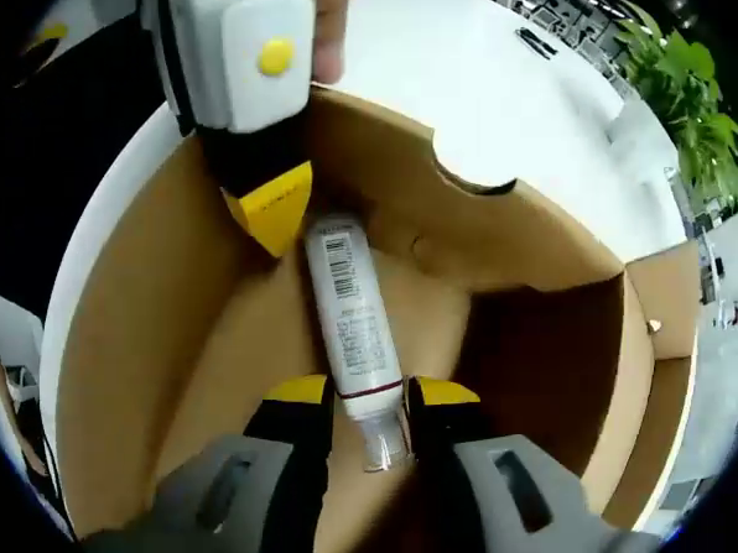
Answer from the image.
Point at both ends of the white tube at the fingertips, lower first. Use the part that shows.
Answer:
(392, 467) and (329, 216)
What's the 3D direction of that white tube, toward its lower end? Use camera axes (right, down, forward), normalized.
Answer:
x=0.25, y=0.94, z=-0.24
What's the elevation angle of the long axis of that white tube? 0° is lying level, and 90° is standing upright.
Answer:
1°
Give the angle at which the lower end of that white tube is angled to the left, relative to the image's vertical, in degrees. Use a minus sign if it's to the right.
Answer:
-14
